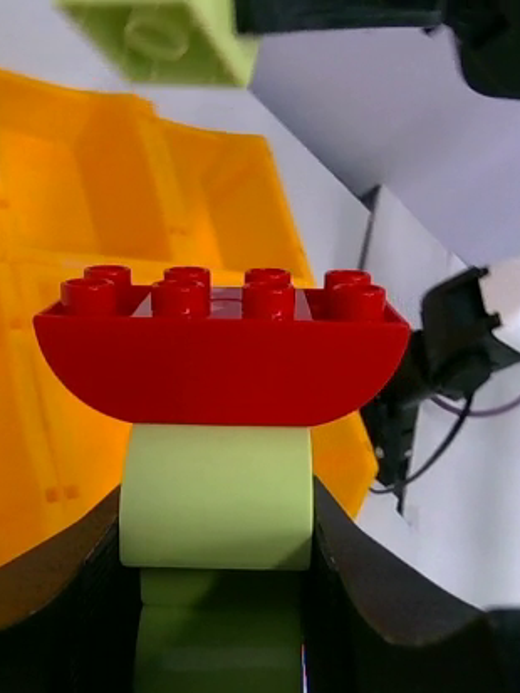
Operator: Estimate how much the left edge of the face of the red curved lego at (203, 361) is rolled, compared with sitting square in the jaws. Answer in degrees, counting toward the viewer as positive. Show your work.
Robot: Normal (right, down, forward): x=-0.01, y=0.36, z=-0.93
Line between the fingertips: x=1.00, y=0.01, z=0.00
Result: -1
